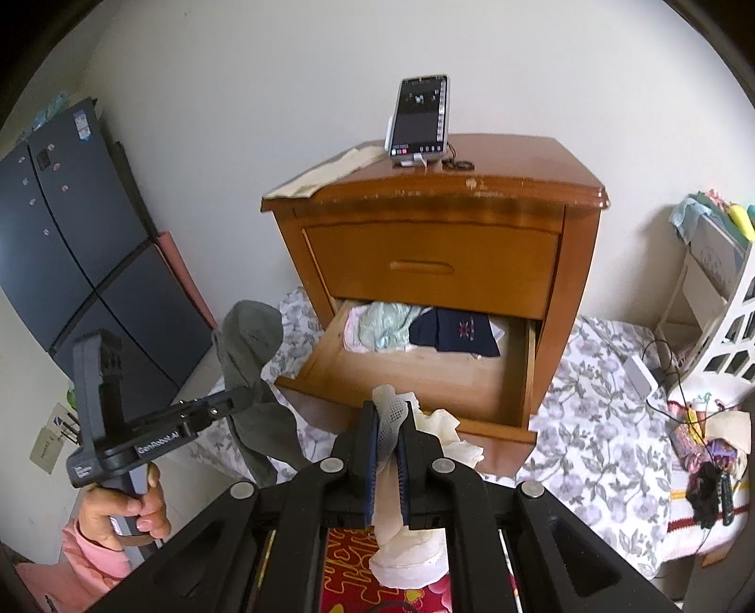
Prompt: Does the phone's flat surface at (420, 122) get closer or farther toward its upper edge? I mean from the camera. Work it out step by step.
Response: Normal (right, down, forward): (-0.45, -0.07, -0.89)
Result: farther

